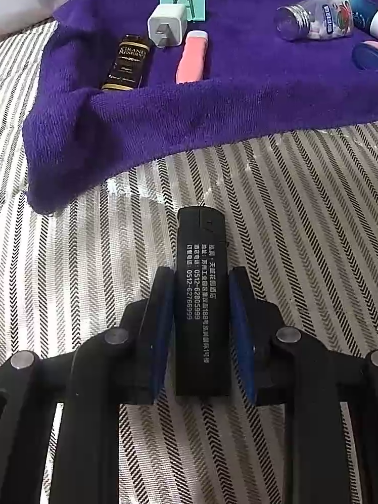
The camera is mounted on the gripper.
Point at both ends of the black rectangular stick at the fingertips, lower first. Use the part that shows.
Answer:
(204, 398) and (199, 205)
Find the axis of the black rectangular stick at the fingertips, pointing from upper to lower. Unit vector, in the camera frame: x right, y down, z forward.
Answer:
x=0.01, y=0.93, z=-0.36
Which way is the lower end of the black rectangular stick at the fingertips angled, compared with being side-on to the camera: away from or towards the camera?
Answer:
Towards
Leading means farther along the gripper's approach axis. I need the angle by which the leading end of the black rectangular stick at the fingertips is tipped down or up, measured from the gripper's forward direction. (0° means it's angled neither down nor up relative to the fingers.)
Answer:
Up by 44 deg
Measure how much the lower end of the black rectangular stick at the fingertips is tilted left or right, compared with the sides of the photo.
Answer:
Right by 1 deg
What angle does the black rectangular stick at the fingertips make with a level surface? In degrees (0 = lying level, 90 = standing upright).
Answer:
2 deg
